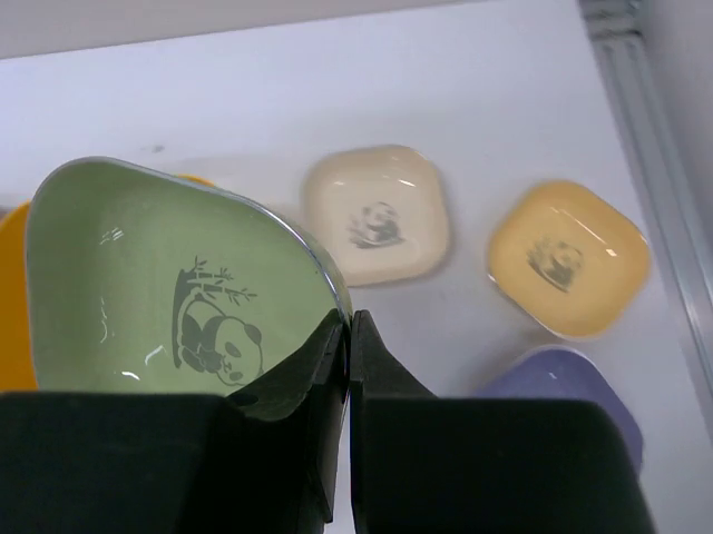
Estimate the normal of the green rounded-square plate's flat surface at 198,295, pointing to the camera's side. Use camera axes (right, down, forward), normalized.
(-0.19, 0.21, -0.96)
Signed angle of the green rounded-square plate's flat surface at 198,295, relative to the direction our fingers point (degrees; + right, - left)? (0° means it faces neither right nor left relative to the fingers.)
-12
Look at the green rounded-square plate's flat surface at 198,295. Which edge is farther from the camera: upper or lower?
The lower edge.
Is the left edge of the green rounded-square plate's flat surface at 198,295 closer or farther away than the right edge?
Farther away.
